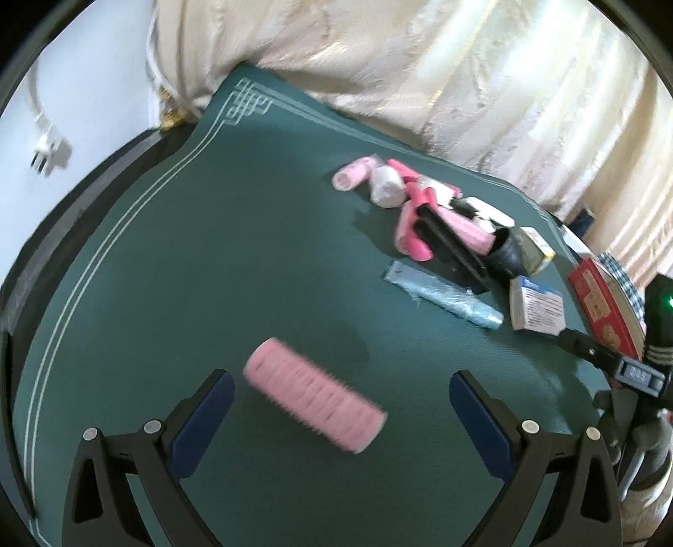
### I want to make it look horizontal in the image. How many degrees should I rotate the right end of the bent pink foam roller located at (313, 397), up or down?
Turn it 36° up.

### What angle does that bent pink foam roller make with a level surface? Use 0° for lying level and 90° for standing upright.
1°.

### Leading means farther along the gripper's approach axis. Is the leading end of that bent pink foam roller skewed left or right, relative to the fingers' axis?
Left.

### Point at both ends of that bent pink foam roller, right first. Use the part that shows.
(374, 438) and (254, 351)

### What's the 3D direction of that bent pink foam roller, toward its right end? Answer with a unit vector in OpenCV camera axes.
x=0.81, y=0.54, z=-0.22

